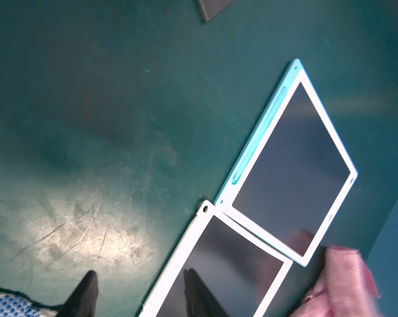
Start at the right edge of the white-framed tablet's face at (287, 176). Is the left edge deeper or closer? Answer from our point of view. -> Closer
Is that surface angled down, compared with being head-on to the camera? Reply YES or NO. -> YES
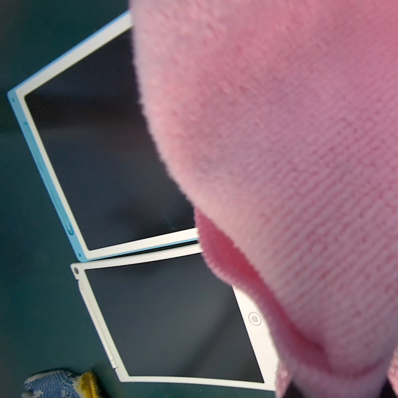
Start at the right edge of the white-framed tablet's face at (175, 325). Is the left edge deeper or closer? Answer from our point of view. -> Deeper
